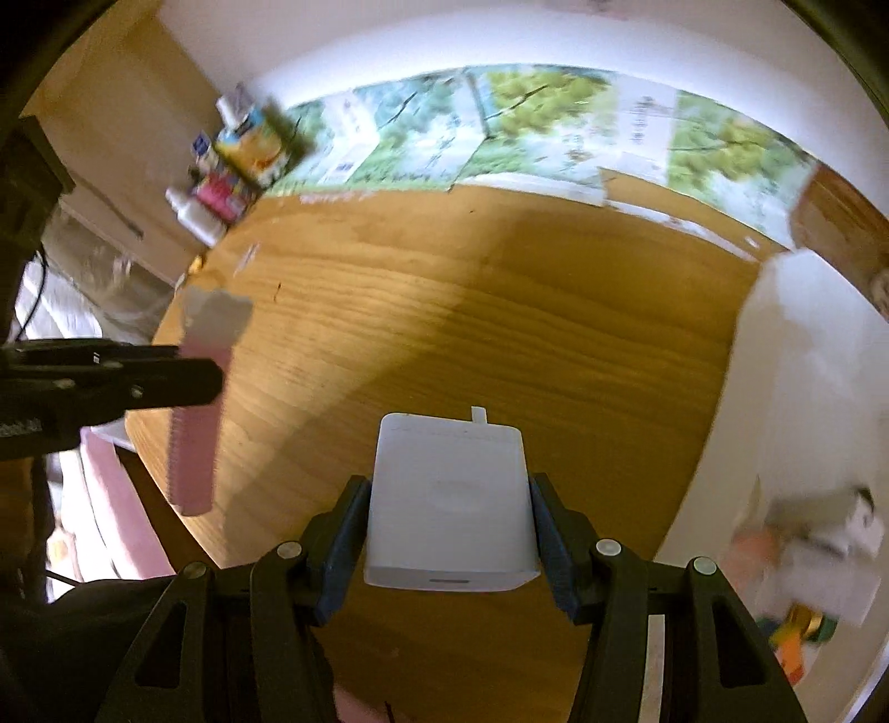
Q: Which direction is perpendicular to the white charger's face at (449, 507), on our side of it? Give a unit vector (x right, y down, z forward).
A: x=0.07, y=-0.67, z=-0.73
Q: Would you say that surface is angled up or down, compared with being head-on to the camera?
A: Up
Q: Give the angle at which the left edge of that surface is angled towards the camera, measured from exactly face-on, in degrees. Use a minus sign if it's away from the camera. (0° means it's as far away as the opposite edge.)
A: 5
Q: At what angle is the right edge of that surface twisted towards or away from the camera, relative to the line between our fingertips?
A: 5 degrees away
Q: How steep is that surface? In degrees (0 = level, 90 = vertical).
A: 28 degrees
